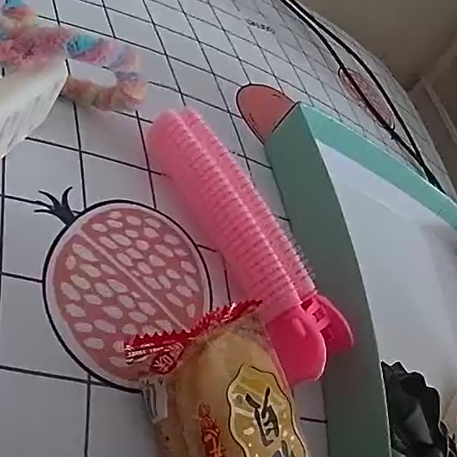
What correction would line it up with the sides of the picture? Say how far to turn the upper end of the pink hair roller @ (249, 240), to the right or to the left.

Turn it 31 degrees right.

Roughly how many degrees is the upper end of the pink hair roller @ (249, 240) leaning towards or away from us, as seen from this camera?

11 degrees away.

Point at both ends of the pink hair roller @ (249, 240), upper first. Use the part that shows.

(161, 114) and (318, 377)

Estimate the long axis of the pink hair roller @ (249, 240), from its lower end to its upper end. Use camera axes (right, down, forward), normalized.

(-0.54, -0.82, 0.21)

